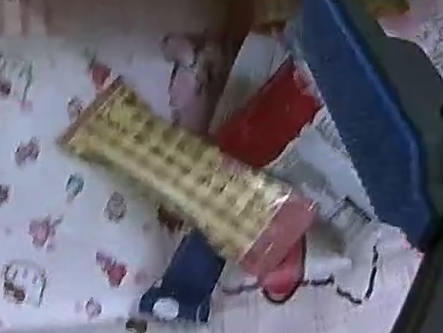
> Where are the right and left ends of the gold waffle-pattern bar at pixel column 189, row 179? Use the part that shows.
column 295, row 248 and column 87, row 104
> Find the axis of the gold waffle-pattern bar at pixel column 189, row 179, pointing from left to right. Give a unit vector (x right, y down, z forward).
x=0.81, y=0.58, z=-0.09
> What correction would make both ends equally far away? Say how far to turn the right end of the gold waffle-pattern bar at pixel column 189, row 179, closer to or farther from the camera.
Turn it 7 degrees farther from the camera.
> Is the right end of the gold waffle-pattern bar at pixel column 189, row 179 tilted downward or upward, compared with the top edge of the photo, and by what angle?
35 degrees downward.
